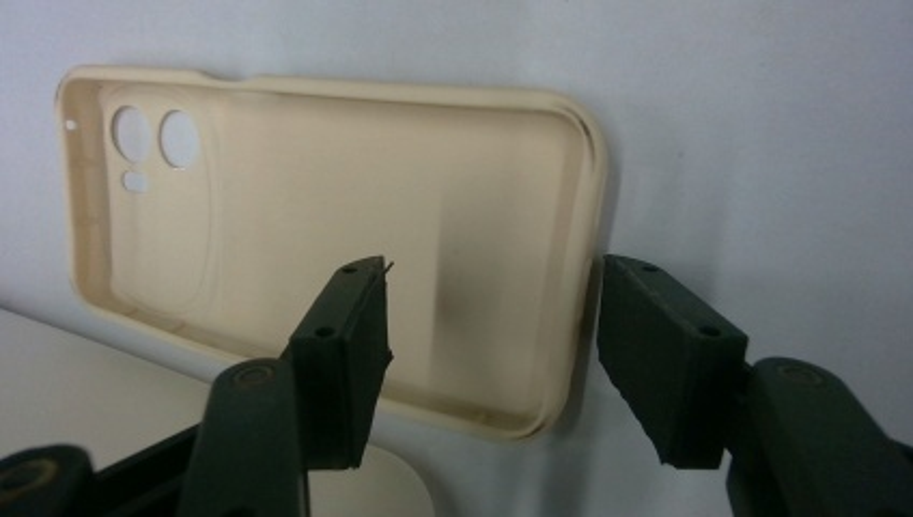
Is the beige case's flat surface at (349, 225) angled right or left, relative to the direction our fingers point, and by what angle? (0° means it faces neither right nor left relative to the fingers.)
Left by 20 degrees

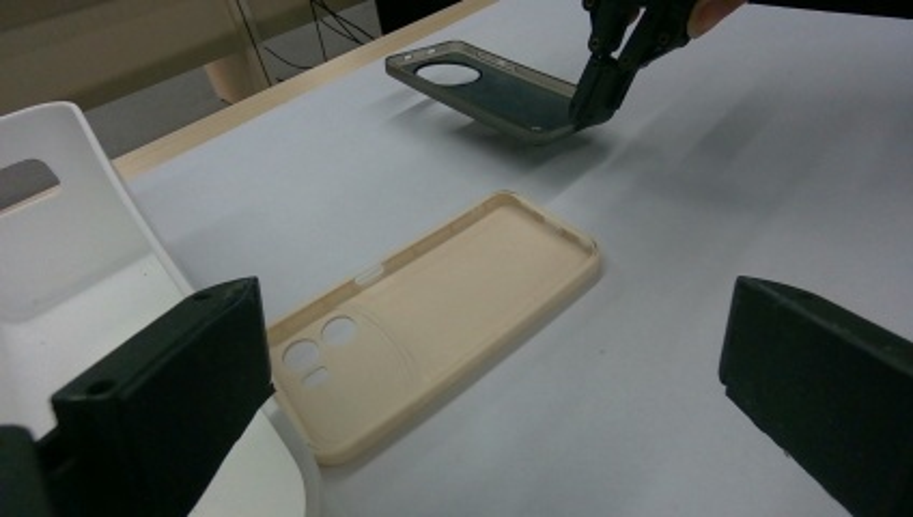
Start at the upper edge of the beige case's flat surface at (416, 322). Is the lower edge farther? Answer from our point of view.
No

